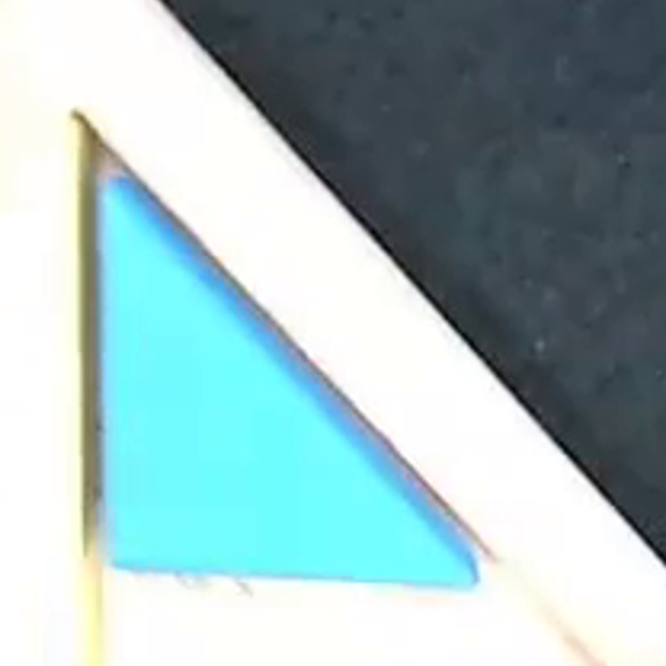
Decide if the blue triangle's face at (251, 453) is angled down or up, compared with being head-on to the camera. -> down
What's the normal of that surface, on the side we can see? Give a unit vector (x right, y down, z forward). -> x=0.01, y=0.19, z=-0.98
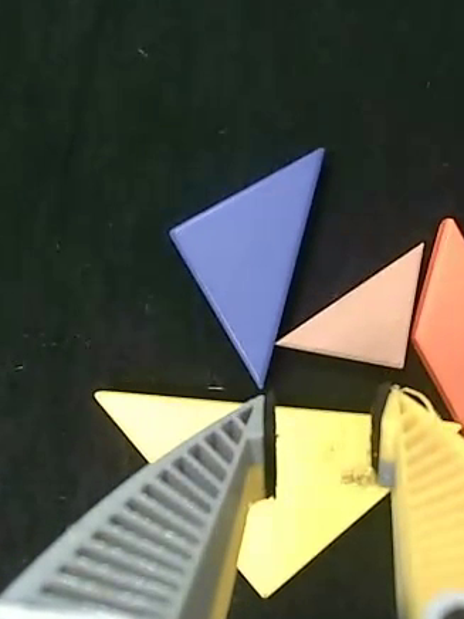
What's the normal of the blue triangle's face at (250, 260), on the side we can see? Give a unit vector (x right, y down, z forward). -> x=-0.04, y=-0.08, z=-1.00
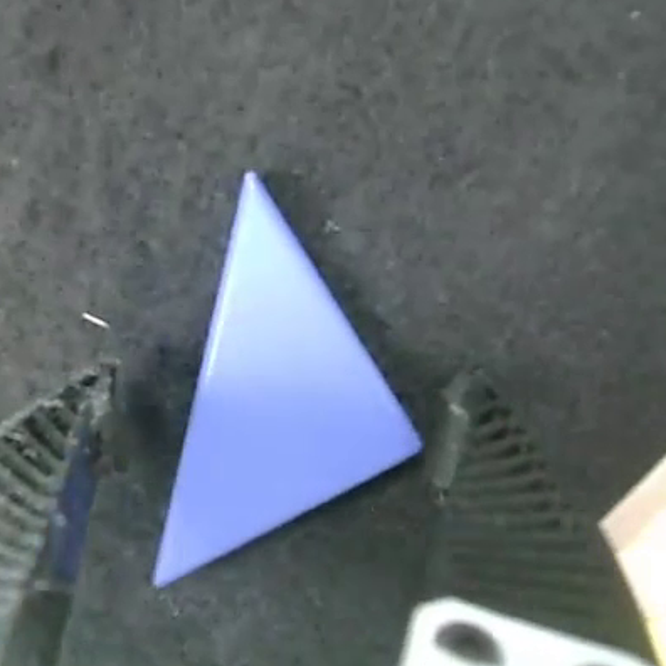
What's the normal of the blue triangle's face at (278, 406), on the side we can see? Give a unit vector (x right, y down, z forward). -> x=0.06, y=0.15, z=-0.99
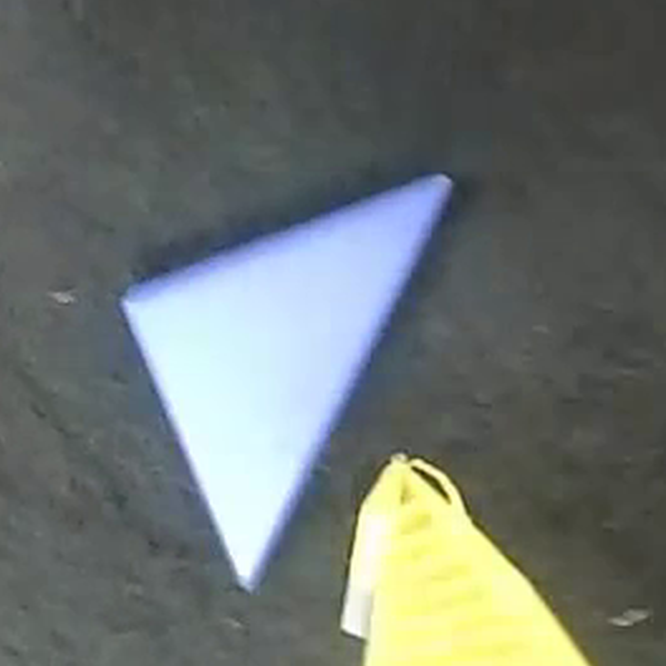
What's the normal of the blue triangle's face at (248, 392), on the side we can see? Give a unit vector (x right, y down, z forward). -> x=-0.07, y=0.34, z=-0.94
